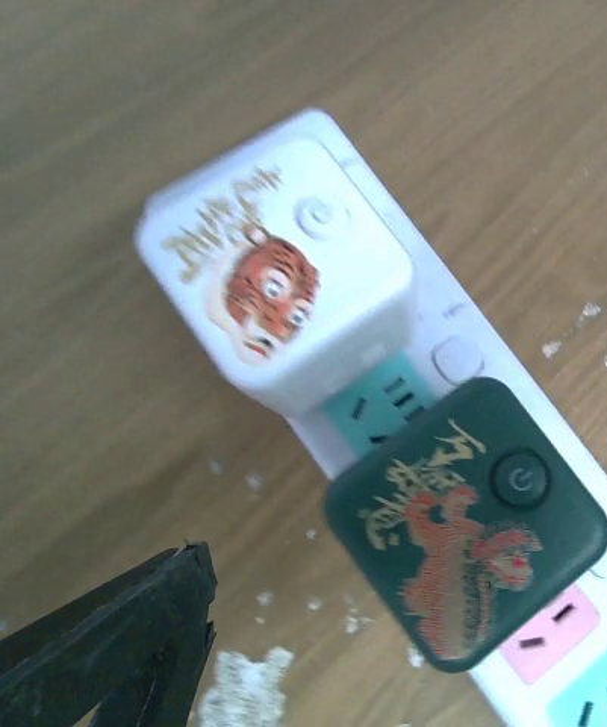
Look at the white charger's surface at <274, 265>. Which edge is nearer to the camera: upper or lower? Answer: the lower edge
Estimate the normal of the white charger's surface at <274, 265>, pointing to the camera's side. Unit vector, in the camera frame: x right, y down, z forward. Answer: x=-0.17, y=-0.23, z=-0.96
